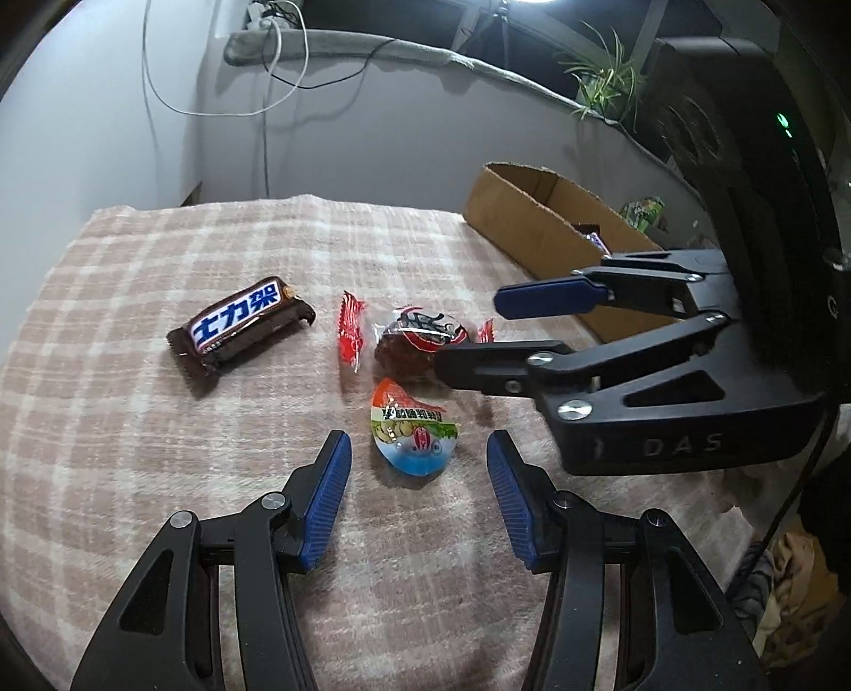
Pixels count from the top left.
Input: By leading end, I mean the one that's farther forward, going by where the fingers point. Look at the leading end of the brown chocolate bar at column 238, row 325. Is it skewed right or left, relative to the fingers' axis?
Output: right
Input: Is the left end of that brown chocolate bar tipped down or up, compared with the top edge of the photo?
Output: down
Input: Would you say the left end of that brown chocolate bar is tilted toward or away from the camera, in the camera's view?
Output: toward
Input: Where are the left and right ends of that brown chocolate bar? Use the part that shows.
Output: column 177, row 367 and column 301, row 287
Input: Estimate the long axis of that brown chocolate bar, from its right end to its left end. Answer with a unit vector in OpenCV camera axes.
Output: [-0.63, 0.52, -0.57]
